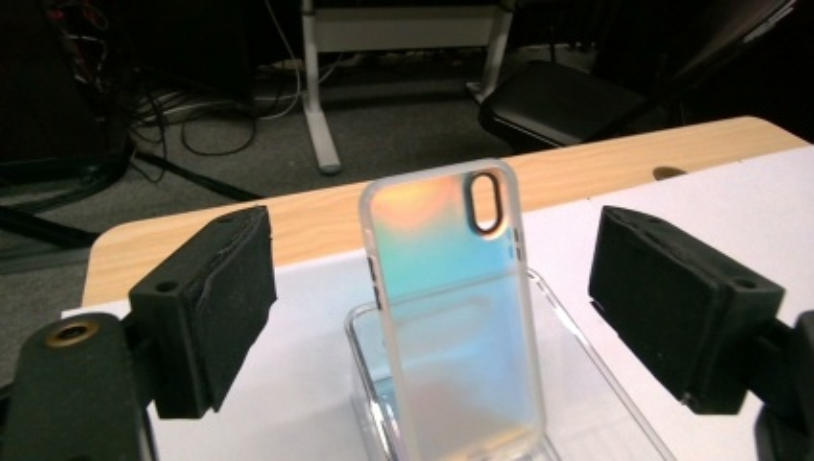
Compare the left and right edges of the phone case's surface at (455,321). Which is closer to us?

The left edge.

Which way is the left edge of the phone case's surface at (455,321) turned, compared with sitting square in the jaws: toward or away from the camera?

Toward the camera.

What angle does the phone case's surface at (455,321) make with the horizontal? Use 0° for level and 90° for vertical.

55 degrees.

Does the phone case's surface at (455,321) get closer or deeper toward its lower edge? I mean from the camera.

Deeper.

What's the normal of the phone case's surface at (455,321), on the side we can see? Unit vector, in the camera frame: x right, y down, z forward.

[0.34, 0.15, -0.93]

